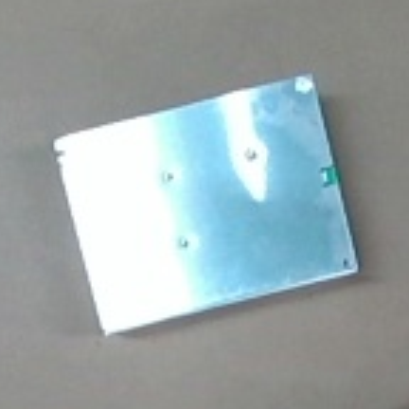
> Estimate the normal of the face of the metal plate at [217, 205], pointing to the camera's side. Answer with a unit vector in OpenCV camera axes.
x=-0.04, y=-0.07, z=-1.00
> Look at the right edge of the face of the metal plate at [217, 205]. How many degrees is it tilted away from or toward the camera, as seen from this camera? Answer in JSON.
{"direction": "toward", "degrees": 2}
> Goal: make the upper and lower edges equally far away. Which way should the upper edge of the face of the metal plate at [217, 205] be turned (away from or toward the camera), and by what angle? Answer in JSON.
{"turn": "toward", "degrees": 4}
